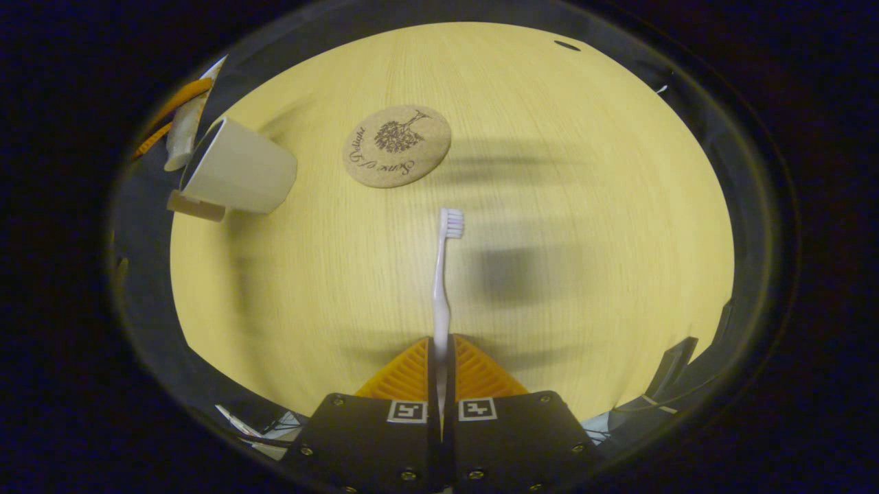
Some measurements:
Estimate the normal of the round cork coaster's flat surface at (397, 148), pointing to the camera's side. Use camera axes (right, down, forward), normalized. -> (-0.13, -0.11, -0.99)
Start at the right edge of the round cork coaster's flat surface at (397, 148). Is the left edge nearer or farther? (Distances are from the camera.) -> Farther
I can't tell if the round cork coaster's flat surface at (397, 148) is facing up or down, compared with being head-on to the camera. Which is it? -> Up
